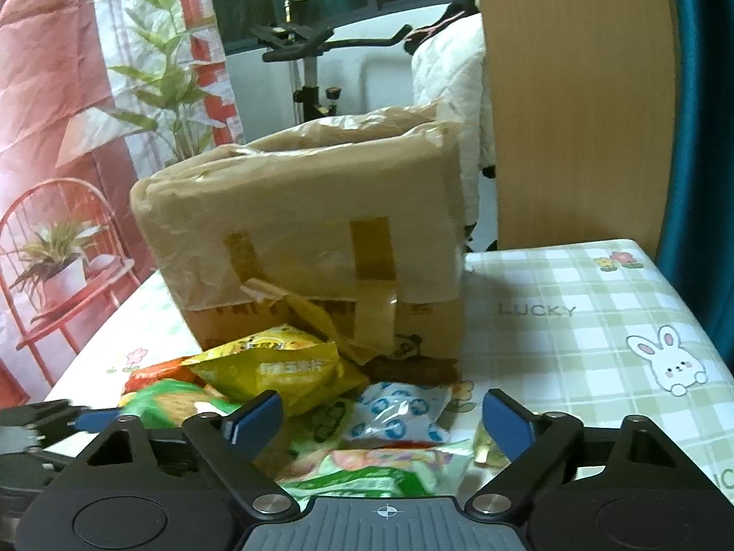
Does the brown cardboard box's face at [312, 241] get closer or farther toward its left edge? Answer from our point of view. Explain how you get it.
Normal (right, down, forward): x=-0.23, y=0.55, z=-0.80
Result: farther
